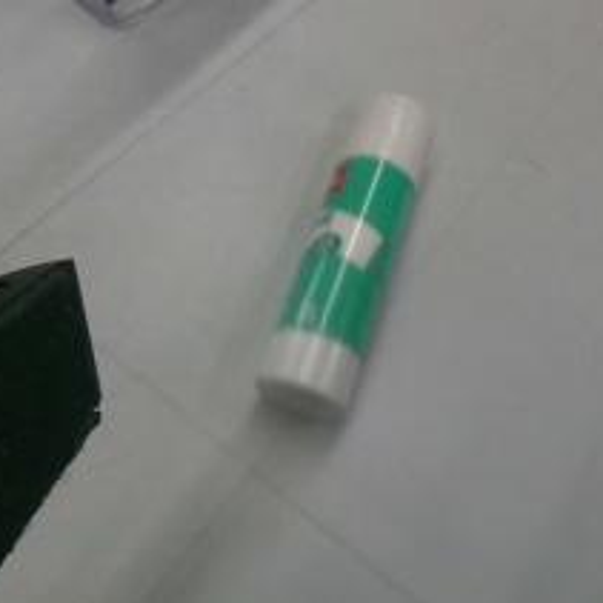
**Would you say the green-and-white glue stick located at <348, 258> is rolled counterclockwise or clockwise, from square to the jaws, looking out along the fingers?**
CW

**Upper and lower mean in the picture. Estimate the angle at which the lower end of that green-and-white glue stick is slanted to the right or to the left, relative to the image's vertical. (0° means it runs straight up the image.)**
left by 19°

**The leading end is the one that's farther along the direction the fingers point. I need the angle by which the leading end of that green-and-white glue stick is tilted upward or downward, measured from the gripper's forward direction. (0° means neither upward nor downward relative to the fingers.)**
up by 50°

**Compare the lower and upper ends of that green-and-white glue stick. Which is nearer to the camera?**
lower

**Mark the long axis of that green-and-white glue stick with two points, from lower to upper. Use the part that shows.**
<294, 410> and <405, 97>

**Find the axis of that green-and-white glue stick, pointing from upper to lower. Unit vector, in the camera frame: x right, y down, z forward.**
(-0.32, 0.86, -0.40)

